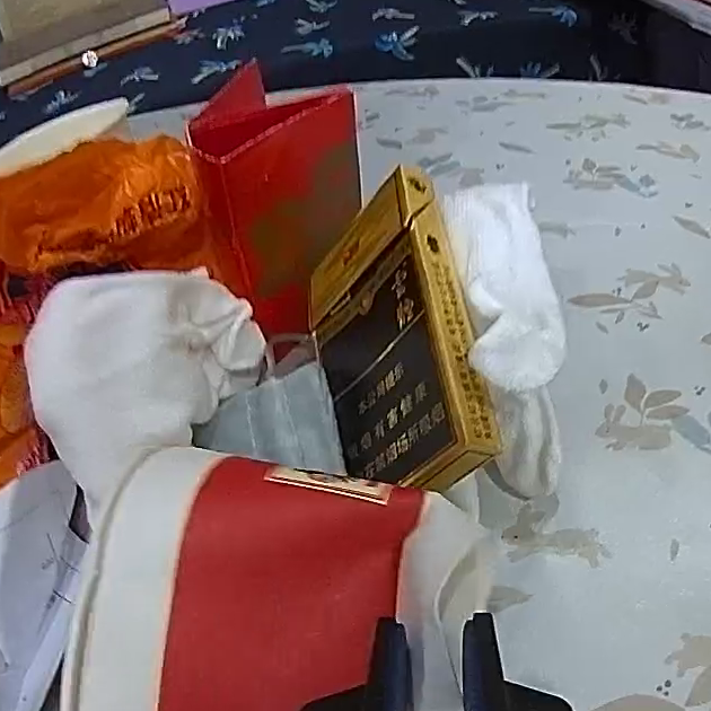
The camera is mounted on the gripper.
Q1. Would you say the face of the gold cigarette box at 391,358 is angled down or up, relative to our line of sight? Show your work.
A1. Normal (right, down, forward): (-0.85, -0.18, -0.49)
Result: up

